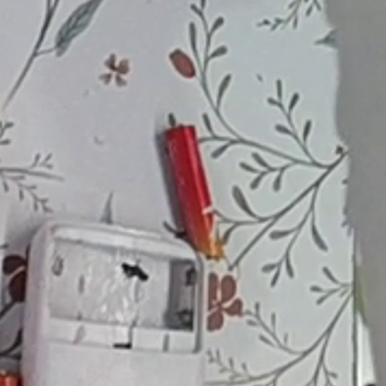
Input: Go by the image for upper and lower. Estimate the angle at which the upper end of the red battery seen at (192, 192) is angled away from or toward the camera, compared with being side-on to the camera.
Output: 3 degrees away
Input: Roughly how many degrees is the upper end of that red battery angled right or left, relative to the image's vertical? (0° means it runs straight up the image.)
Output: 13 degrees left
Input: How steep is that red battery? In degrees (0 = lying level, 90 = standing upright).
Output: 1 degree
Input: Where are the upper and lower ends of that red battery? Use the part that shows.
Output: (178, 123) and (208, 261)
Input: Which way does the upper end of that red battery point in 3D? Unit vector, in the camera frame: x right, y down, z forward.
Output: [-0.21, -0.98, 0.05]
